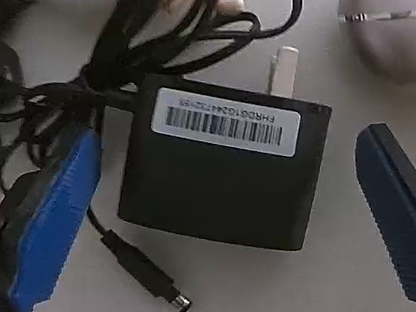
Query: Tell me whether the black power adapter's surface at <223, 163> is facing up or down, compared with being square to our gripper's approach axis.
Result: Up
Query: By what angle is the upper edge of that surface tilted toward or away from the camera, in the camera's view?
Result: 7 degrees toward
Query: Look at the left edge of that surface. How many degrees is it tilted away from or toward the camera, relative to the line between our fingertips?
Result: 1 degree toward
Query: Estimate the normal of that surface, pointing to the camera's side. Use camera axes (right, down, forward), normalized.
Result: x=-0.02, y=0.11, z=-0.99
